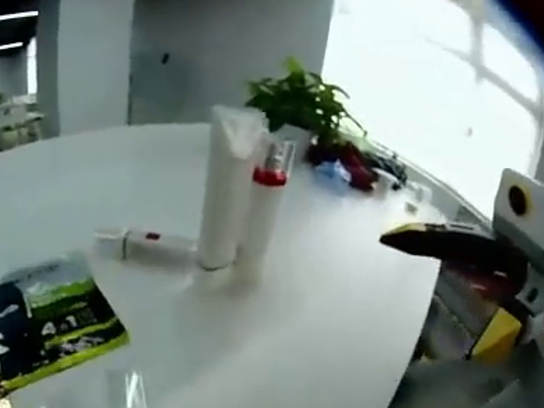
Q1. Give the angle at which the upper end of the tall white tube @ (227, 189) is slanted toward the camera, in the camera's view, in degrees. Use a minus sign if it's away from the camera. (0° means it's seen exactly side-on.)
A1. 17

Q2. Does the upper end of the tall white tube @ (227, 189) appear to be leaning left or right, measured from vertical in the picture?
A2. right

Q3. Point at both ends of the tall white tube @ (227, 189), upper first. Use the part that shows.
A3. (241, 107) and (211, 271)

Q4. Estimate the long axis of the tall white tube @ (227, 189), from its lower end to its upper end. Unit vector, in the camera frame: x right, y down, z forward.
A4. (0.27, -0.92, -0.28)

